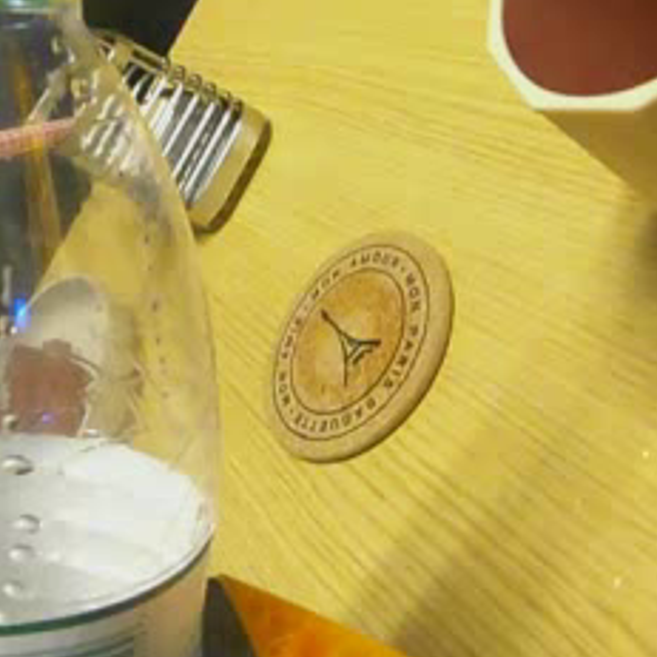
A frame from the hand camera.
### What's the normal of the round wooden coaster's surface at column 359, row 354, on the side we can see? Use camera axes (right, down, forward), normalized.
[-0.65, -0.44, -0.62]

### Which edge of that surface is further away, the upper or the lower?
Upper

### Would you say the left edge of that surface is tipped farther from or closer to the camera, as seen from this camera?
Farther

